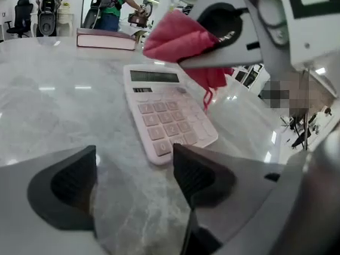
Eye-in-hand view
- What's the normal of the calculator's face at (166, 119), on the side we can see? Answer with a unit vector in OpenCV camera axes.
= [0.45, -0.48, -0.75]
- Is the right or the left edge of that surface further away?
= The right edge
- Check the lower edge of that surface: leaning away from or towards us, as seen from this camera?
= Towards us
